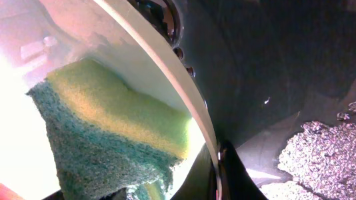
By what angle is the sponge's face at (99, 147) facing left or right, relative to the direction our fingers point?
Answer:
10 deg right
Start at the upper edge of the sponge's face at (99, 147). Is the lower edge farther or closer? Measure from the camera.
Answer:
Farther
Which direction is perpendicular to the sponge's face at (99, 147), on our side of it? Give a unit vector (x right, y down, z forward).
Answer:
[0.01, 0.30, -0.95]
